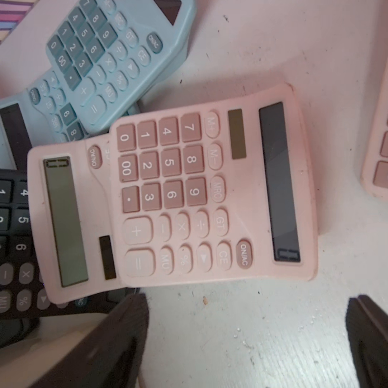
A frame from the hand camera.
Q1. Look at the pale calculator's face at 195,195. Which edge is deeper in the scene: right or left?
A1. left

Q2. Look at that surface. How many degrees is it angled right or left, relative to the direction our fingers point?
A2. 10° left

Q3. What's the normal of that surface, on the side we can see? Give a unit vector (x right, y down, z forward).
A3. [-0.38, 0.02, -0.92]

